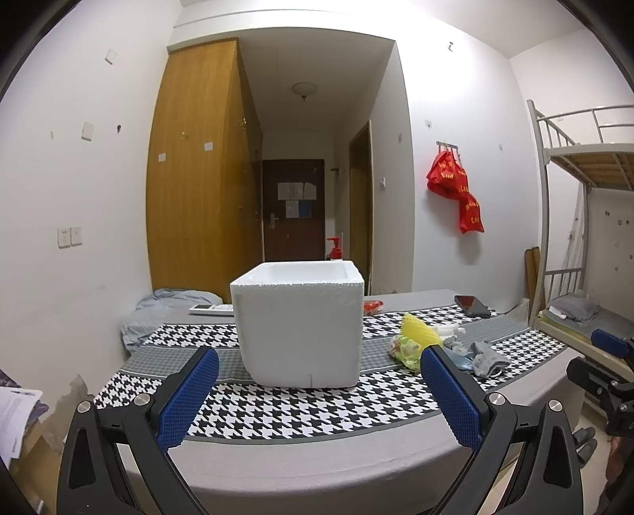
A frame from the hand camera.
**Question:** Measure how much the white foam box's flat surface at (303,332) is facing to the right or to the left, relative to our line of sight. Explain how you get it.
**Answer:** Normal (right, down, forward): x=0.01, y=0.13, z=-0.99
Result: left by 3°

